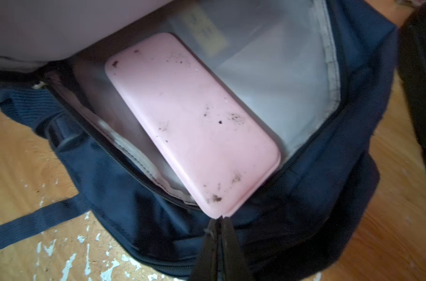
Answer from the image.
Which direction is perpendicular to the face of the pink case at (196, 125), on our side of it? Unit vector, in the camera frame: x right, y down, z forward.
(-0.01, -0.28, -0.96)
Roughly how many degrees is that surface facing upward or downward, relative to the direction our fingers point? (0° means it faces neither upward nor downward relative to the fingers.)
Upward by 45 degrees.
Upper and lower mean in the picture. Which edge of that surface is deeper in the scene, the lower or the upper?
The upper edge.
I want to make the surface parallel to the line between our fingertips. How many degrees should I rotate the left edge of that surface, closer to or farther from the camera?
Turn it farther from the camera by 1 degree.
